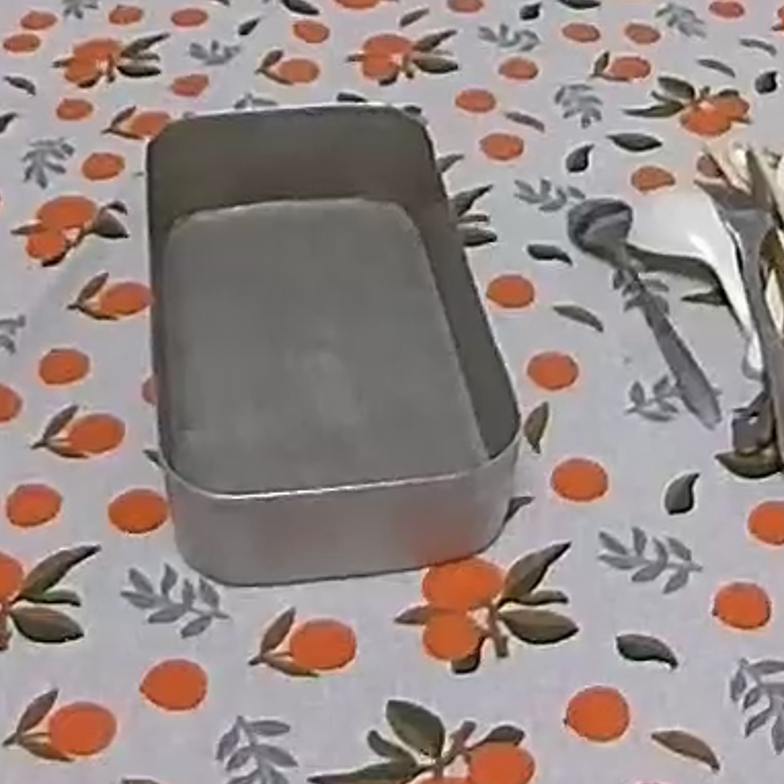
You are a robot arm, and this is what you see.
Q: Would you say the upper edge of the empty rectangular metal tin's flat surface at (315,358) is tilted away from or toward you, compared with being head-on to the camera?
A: away
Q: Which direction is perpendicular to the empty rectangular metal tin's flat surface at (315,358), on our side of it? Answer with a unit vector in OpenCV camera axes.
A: (0.03, -0.64, -0.76)
